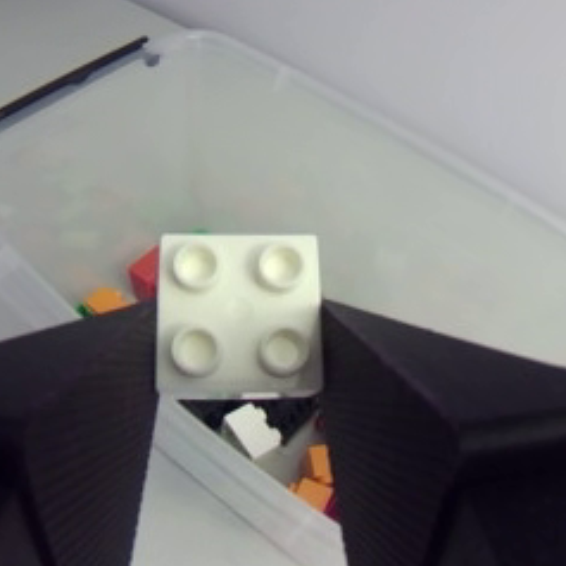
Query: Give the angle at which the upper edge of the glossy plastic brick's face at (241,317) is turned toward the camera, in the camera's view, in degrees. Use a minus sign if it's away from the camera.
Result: -1
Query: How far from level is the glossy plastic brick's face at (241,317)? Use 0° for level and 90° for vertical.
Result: 30°.
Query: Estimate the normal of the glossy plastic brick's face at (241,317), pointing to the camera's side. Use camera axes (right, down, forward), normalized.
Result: [0.09, -0.09, -0.99]
